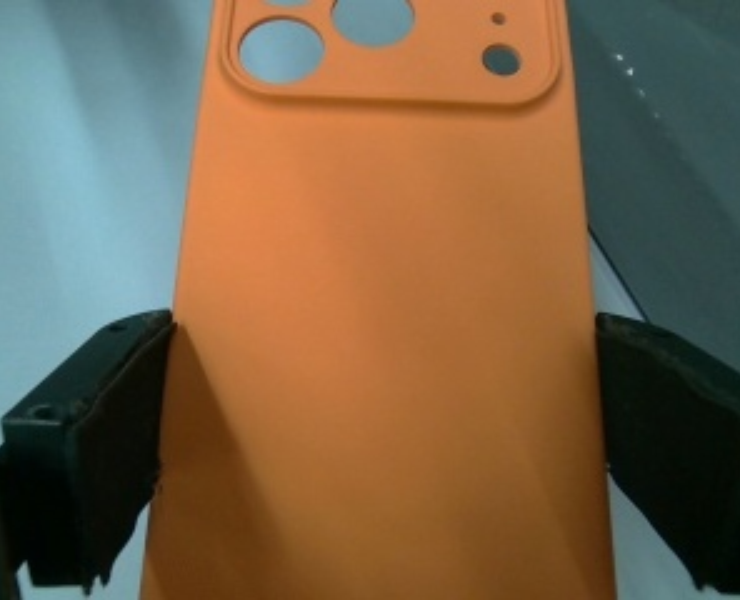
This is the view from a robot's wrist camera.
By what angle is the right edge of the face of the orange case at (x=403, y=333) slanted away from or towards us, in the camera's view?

away by 6°

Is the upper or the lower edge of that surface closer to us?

lower

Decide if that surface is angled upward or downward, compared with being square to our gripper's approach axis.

up

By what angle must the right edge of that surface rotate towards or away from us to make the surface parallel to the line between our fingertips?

turn it away from us by 2°

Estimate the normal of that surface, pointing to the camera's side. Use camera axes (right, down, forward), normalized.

x=0.05, y=-0.23, z=-0.97

